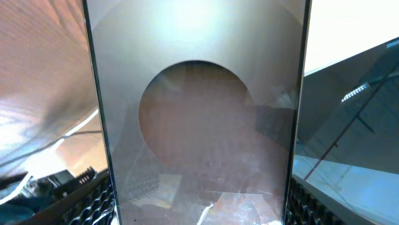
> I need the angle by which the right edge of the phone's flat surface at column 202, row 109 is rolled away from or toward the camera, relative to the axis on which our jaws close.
0 degrees.
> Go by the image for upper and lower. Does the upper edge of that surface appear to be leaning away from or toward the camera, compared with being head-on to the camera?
Toward the camera.
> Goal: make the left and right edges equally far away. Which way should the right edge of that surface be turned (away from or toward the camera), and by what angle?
0 degrees.
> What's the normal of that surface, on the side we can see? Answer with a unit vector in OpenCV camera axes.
x=-0.02, y=0.24, z=-0.97
